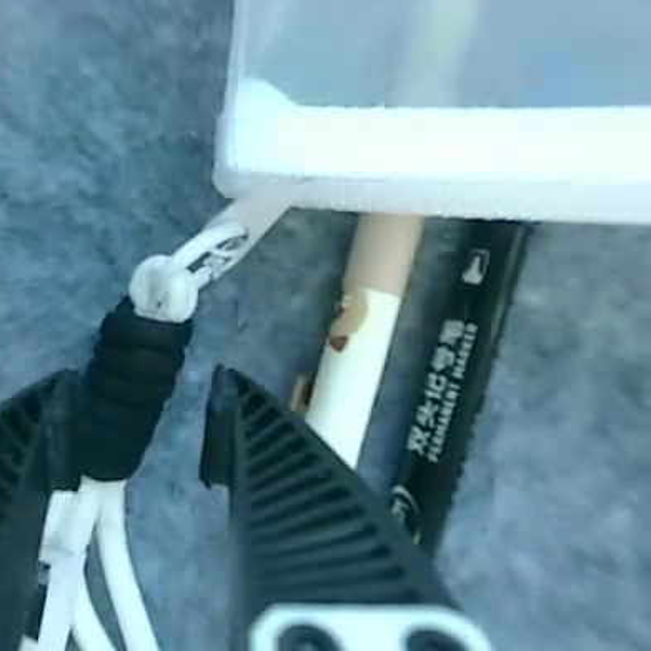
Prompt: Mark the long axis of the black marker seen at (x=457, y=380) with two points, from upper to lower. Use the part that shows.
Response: (x=508, y=220) and (x=406, y=543)

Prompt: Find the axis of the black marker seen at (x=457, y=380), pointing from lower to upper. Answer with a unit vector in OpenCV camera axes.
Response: [0.30, -0.95, -0.02]

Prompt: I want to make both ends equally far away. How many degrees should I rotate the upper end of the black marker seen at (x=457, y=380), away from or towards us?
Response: turn it away from us by 2°

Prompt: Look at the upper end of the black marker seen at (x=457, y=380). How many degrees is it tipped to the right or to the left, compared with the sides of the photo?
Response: to the right by 18°

